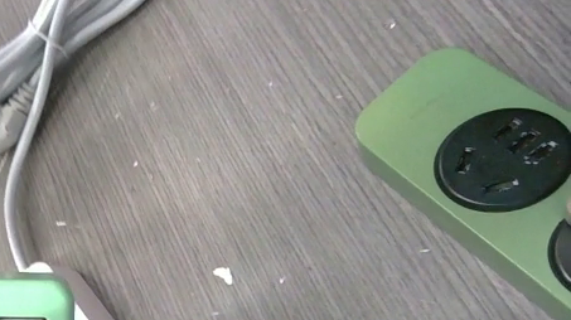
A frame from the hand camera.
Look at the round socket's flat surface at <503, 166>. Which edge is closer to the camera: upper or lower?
lower
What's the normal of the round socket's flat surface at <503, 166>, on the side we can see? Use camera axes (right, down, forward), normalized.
[-0.25, -0.34, -0.91]
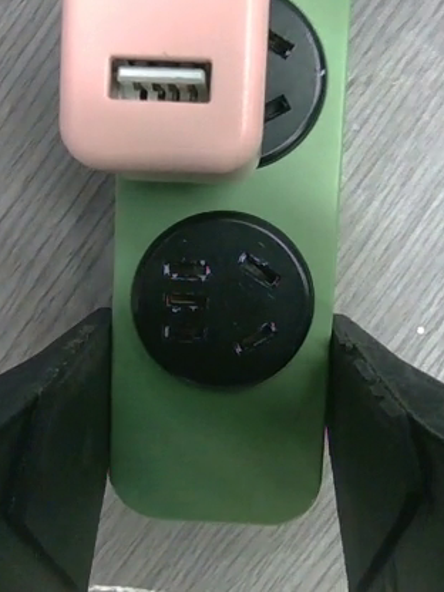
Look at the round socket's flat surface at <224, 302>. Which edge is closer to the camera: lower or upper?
upper
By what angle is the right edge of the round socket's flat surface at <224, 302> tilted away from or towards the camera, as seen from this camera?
1° away
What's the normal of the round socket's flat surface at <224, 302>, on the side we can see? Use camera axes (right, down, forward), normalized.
[0.01, 0.17, -0.99]
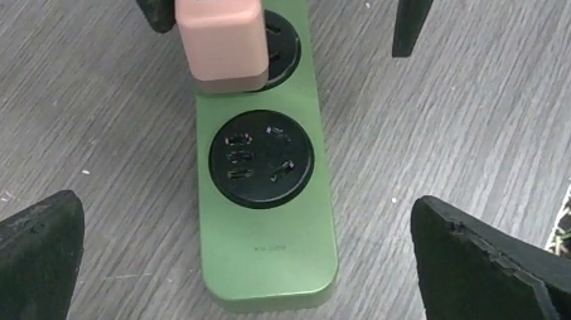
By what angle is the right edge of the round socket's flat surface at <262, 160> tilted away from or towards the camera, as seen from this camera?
2° towards
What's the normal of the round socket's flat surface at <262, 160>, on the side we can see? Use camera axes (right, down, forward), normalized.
[0.00, -0.36, -0.93]
